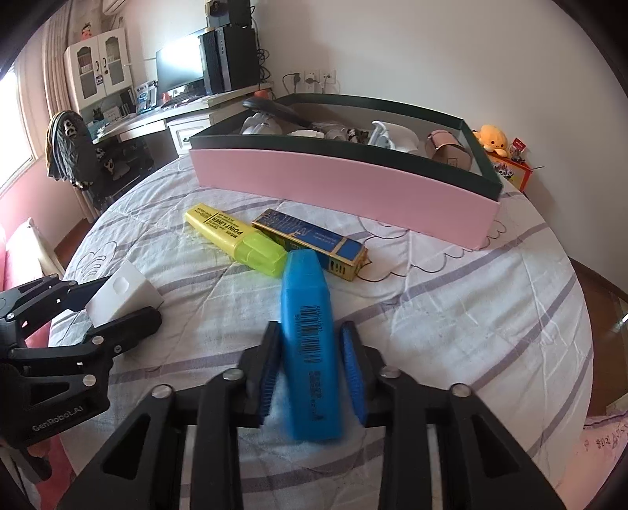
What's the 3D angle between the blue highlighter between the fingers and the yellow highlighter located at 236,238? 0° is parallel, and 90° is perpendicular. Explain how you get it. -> Ends: upper 303,249; lower 317,440
Axis, lower to upper (right, down, forward): (-0.08, -0.82, 0.57)
Other ends: right 285,269; left 189,207
Other axis, left to right: (0.78, 0.44, -0.44)
Result: 48 degrees.
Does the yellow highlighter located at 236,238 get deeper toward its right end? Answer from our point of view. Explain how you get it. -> Ends: right 285,269; left 189,207
Axis, left to right (right, down, forward): (0.78, 0.44, -0.44)
Result: No.
